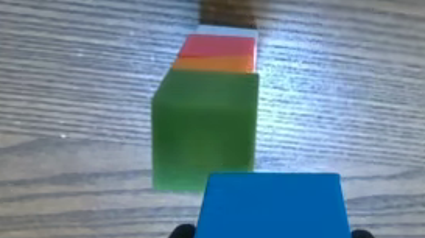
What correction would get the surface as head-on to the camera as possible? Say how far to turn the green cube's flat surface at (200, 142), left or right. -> turn it 6° right
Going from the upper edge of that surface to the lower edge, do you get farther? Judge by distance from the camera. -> yep
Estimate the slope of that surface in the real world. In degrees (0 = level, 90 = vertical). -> 2°
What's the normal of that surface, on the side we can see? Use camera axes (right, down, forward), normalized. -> [-0.07, 0.36, -0.93]
